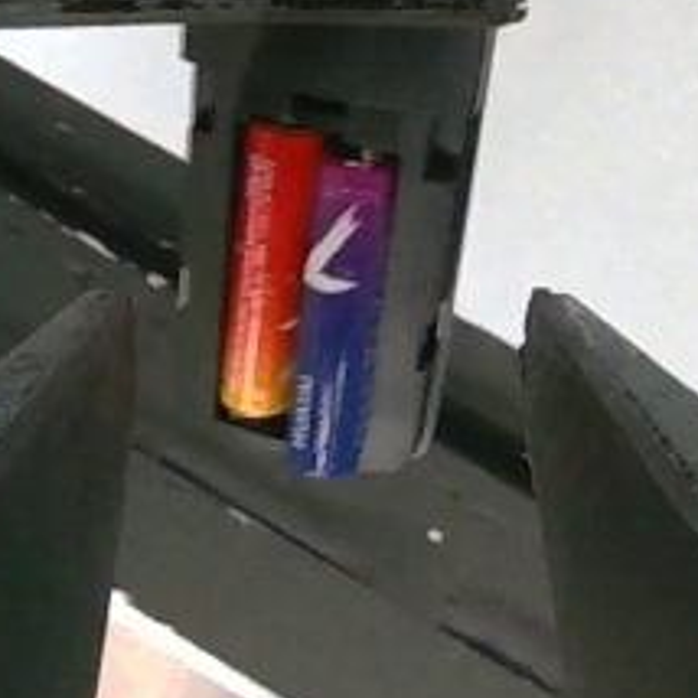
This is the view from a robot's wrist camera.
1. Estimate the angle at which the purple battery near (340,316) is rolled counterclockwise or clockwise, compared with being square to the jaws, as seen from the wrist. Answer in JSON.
{"direction": "CW", "degrees": 8}
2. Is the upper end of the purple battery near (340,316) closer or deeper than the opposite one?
Closer
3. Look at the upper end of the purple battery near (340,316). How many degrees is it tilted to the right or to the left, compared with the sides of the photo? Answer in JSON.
{"direction": "right", "degrees": 7}
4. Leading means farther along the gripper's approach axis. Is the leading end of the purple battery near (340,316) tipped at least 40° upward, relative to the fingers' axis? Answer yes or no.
Yes
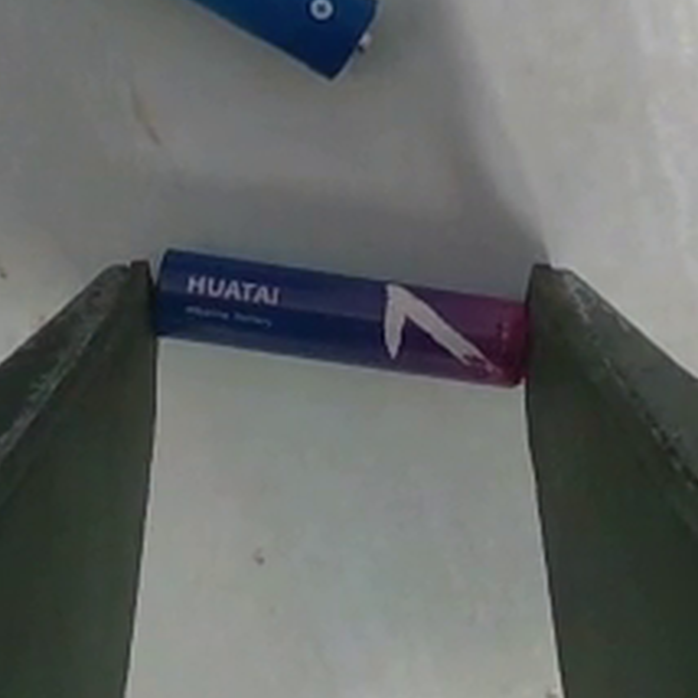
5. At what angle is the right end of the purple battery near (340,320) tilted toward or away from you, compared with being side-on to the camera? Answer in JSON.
{"direction": "none", "degrees": 0}
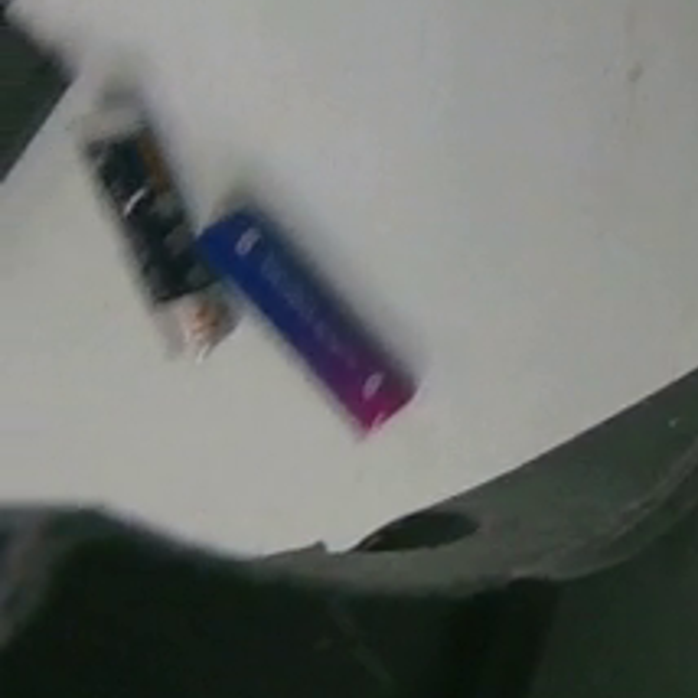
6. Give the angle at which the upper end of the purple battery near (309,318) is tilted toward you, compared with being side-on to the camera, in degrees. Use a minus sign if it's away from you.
-6
